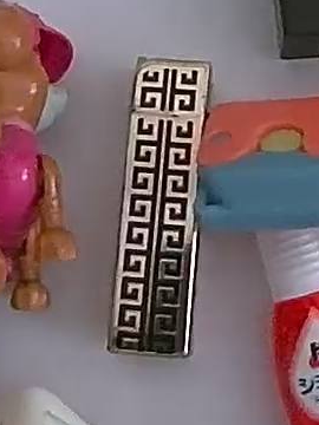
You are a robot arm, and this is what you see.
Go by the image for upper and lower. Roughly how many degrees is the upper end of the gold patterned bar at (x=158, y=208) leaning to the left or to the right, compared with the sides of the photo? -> to the right by 3°
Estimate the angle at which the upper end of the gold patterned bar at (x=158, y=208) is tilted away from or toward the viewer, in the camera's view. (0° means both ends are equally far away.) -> away from the viewer by 6°
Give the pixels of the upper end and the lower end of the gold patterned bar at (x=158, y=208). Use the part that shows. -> (x=167, y=59) and (x=151, y=355)
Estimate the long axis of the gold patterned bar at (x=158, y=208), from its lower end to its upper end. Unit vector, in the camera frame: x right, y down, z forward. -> [0.06, -0.99, 0.09]
